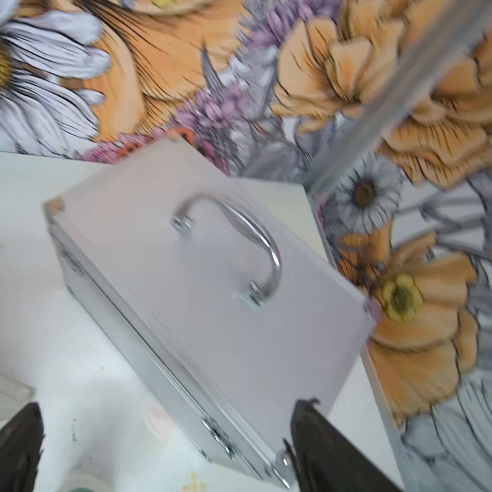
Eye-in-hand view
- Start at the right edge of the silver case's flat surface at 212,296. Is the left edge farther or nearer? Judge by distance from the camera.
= nearer
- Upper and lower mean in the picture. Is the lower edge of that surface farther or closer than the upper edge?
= closer
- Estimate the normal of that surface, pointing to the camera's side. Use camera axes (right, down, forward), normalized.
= (0.38, -0.49, -0.79)
